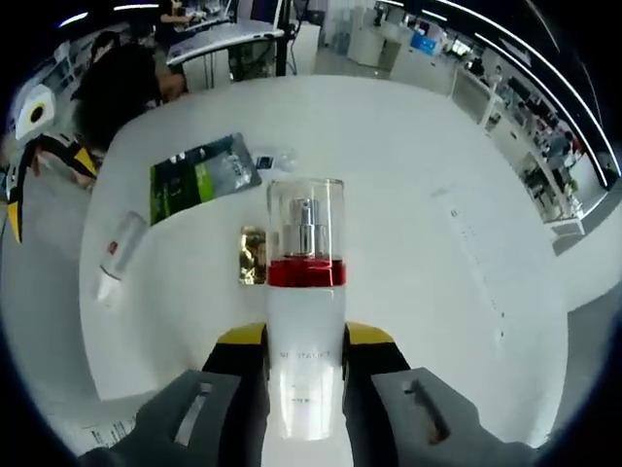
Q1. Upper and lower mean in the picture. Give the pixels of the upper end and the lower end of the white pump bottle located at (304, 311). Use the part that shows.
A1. (302, 179) and (308, 440)

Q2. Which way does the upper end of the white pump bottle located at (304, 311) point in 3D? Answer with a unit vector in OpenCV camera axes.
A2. (-0.02, -1.00, 0.03)

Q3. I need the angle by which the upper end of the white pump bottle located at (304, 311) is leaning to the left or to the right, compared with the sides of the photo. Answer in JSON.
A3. {"direction": "left", "degrees": 1}

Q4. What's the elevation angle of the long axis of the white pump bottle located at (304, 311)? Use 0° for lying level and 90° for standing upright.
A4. 24 degrees

